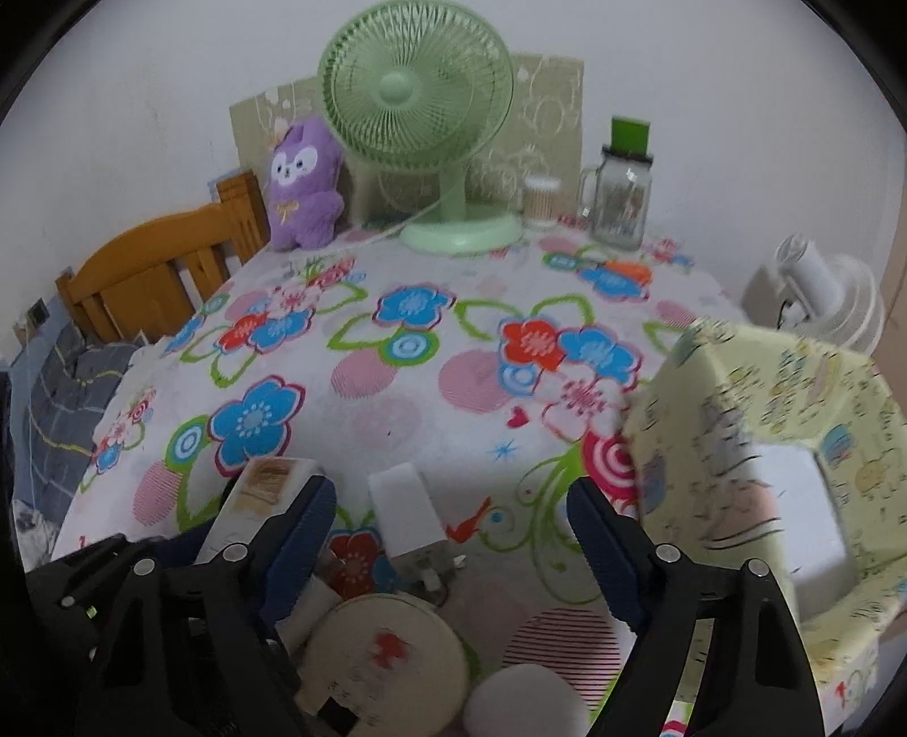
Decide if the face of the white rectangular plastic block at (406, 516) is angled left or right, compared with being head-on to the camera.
Left
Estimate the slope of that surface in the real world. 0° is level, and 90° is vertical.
18 degrees
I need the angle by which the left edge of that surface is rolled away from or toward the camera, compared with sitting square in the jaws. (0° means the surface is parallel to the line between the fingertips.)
10 degrees away
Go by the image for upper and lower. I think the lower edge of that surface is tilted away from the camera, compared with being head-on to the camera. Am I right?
No
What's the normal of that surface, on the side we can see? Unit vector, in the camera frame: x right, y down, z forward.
[-0.17, -0.89, -0.42]
